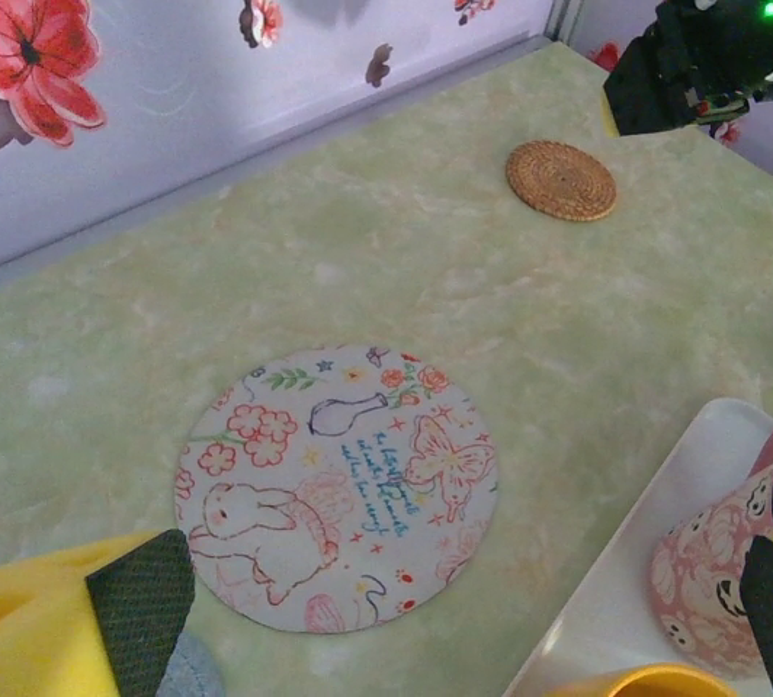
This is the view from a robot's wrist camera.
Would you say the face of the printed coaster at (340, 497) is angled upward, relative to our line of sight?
yes
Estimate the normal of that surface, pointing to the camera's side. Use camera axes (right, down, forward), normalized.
x=0.10, y=-0.56, z=-0.82
